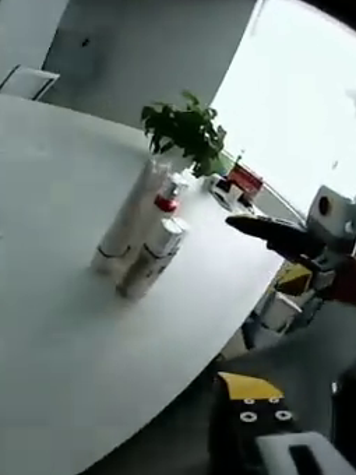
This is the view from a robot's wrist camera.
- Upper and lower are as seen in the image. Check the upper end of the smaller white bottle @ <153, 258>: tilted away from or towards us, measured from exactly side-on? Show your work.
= Ends: upper <180, 218>; lower <124, 297>
Axis, lower to upper (right, down, forward): [0.55, -0.78, -0.29]
Result: towards
